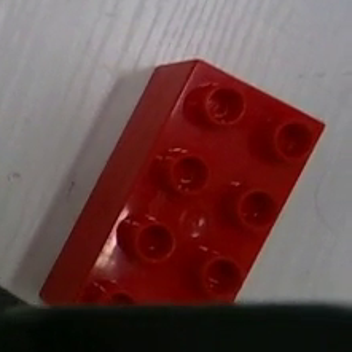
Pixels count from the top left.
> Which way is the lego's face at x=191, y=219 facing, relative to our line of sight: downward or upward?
down
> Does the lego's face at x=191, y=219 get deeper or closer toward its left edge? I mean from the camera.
closer
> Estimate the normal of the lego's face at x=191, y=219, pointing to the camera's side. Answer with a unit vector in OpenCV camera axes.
x=0.40, y=0.08, z=-0.91
